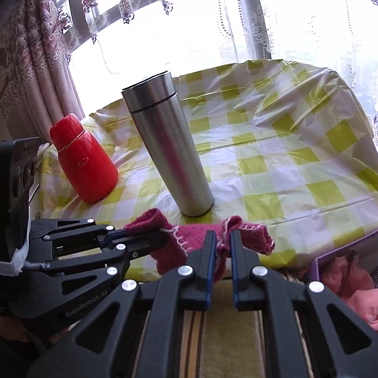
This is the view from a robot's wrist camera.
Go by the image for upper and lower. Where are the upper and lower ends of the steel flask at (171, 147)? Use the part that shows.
(145, 78) and (200, 215)
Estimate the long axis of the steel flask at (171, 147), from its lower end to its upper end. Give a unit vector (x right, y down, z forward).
x=-0.31, y=-0.71, z=-0.64
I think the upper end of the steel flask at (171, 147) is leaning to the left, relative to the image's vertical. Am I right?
Yes
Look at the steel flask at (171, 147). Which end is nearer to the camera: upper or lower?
The upper end
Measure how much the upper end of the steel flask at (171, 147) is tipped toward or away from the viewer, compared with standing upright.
0 degrees
